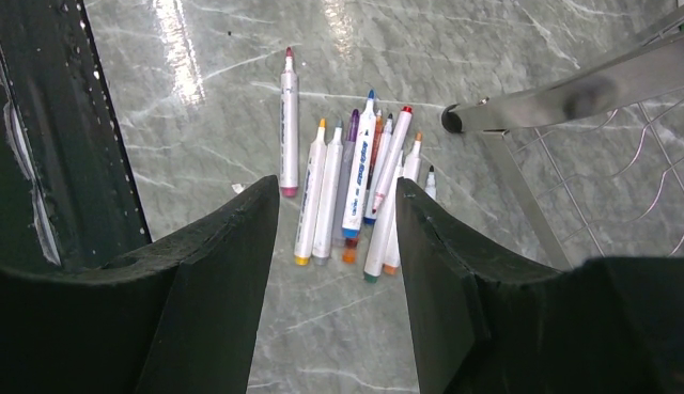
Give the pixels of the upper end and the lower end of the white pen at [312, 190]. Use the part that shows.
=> [322, 118] and [301, 264]
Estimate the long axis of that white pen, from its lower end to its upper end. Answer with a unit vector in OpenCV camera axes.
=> (0.14, -0.99, -0.09)
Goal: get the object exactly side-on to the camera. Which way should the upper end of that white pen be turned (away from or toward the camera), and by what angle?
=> turn it 5 degrees away from the camera
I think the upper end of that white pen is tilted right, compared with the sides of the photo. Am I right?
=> yes
